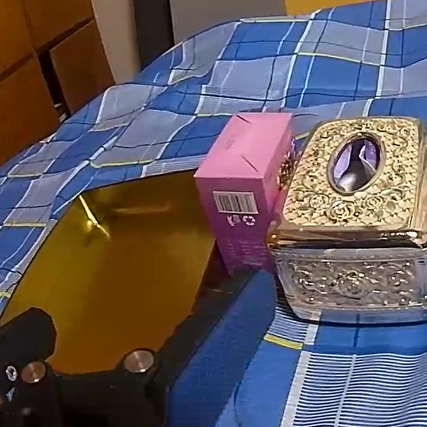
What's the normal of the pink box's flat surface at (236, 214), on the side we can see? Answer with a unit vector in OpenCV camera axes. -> (-0.35, 0.64, -0.69)
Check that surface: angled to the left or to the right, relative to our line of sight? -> left
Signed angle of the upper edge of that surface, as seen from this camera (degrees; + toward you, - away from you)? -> 42
